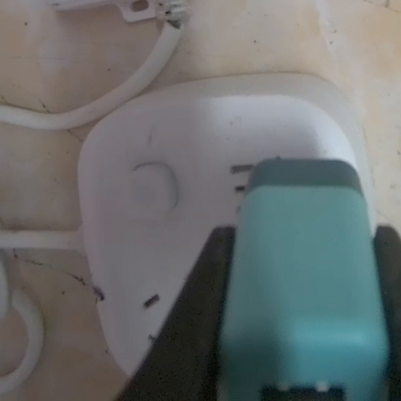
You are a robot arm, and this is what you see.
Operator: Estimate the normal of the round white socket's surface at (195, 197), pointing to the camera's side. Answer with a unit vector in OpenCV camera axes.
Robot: x=-0.37, y=0.45, z=-0.81
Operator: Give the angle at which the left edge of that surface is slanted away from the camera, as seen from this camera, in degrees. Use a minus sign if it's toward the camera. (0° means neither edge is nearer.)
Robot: 25
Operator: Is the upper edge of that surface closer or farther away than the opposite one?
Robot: closer
